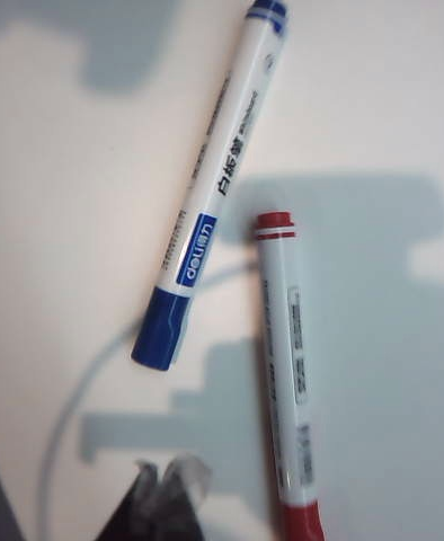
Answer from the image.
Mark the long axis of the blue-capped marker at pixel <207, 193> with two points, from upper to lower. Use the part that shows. <275, 0> and <146, 365>
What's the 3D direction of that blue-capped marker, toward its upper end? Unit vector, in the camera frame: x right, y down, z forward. [0.34, -0.93, -0.14]
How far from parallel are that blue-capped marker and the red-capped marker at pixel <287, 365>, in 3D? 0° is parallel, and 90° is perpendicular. 24°
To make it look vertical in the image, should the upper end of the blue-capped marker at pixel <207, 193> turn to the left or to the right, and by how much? Turn it 19° to the left
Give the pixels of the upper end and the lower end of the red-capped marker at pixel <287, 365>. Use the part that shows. <276, 211> and <298, 540>
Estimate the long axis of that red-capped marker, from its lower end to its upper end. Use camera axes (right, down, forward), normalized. [-0.08, -0.99, -0.11]
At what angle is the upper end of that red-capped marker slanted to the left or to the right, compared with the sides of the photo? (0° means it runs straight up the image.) 4° to the left
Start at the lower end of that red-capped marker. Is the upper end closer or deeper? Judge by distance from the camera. Closer
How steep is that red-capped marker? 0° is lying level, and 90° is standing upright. 1°
